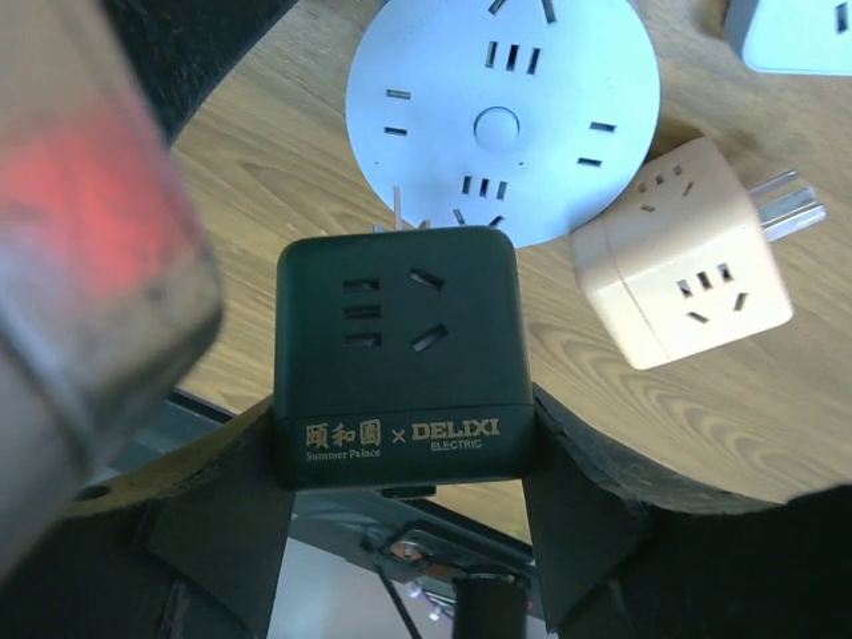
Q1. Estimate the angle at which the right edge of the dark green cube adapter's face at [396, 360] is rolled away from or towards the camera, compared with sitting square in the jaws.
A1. 1 degree towards

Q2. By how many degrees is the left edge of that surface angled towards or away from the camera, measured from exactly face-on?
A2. 5 degrees away

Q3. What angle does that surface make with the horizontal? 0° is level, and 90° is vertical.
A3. 58 degrees

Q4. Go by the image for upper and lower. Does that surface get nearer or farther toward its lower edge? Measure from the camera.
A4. nearer

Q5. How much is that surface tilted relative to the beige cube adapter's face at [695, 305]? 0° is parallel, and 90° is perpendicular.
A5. 56 degrees

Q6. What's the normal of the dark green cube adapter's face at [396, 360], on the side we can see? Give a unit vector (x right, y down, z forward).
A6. (-0.02, -0.27, -0.96)

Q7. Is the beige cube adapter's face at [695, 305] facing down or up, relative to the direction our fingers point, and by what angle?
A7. 10 degrees up

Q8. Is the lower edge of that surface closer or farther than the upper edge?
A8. farther

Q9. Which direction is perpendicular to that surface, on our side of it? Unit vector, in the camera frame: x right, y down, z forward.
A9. (-0.14, 0.64, -0.76)

